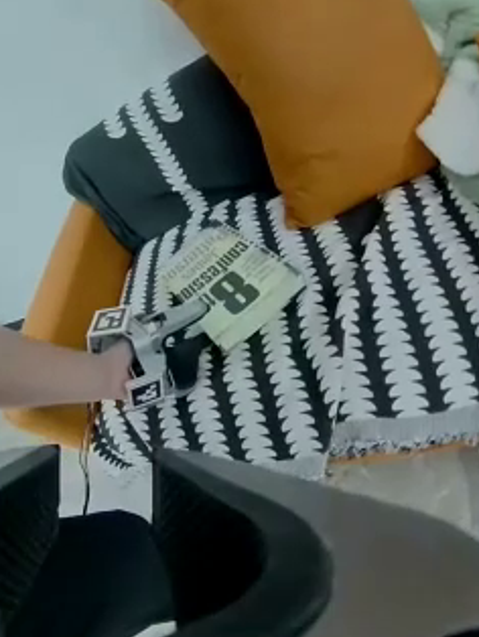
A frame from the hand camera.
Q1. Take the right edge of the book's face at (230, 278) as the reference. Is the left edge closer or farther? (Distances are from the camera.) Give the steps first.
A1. Normal (right, down, forward): (-0.35, -0.50, -0.79)
Result: Farther

